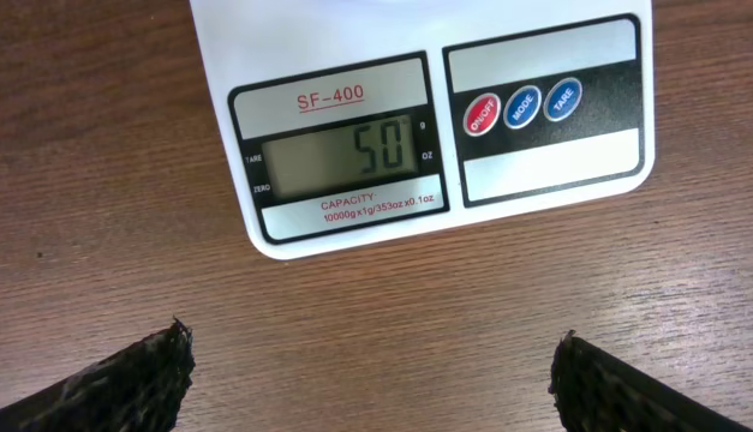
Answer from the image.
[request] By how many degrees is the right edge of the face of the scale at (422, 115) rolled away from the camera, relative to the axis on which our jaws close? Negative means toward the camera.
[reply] 2
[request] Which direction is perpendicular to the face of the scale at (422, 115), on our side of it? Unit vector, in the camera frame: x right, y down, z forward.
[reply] [0.03, 0.21, -0.98]
